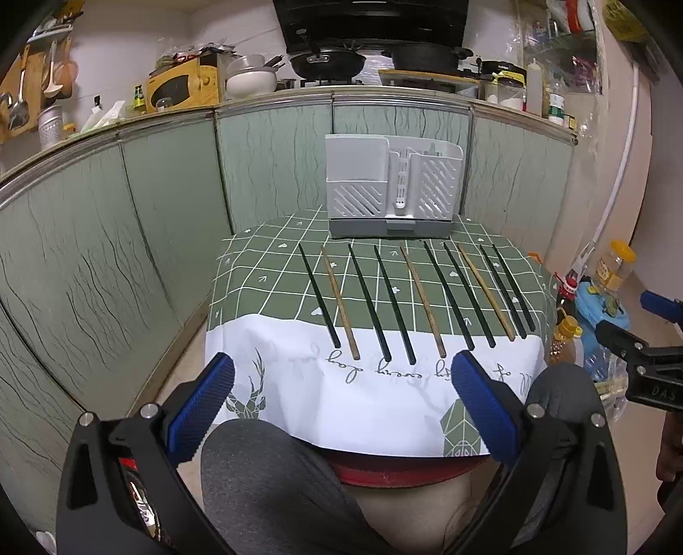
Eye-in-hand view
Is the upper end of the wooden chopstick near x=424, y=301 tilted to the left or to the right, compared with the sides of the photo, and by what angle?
21 degrees to the left
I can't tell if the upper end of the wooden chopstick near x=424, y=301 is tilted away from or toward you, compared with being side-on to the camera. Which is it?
away from me
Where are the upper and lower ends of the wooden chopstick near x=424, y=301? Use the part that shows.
x=402, y=245 and x=444, y=358
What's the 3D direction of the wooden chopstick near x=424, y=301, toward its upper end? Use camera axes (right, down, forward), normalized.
x=-0.02, y=-0.60, z=0.80
